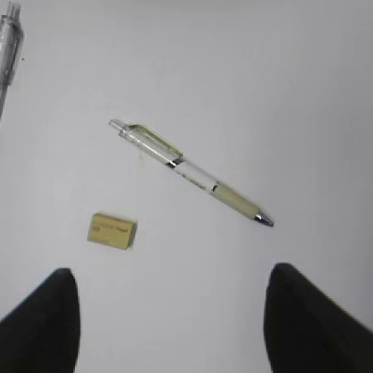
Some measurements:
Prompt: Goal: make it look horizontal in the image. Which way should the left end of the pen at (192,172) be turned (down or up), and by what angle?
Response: Turn it down by 34°.

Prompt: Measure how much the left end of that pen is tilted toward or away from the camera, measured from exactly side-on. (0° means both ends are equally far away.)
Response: Toward by 1°.

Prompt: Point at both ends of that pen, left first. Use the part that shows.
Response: (112,118) and (272,226)

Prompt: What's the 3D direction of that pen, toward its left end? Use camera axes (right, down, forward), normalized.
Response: (-0.83, -0.56, -0.02)

